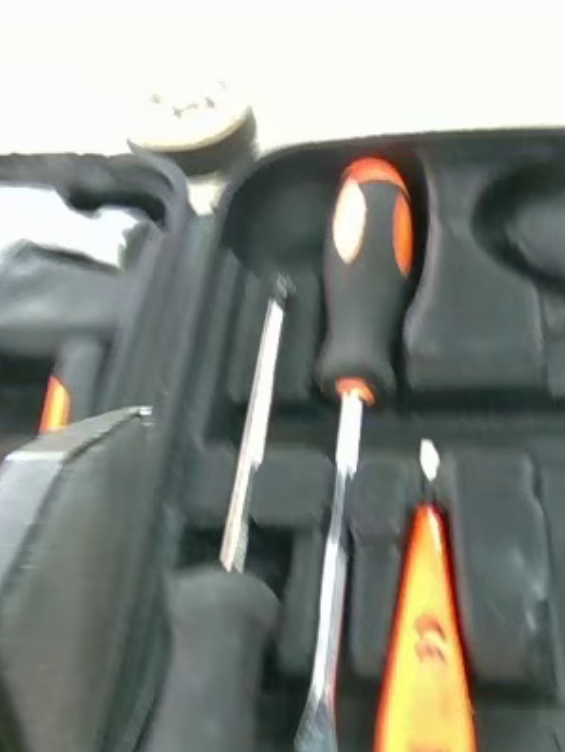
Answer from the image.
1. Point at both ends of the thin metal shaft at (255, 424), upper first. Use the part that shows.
(281, 281) and (228, 570)
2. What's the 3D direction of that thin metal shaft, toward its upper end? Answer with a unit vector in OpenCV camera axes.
[0.12, -0.77, 0.63]
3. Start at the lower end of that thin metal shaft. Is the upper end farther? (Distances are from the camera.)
Yes
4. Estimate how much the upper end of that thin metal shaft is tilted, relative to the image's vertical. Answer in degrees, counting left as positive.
-10
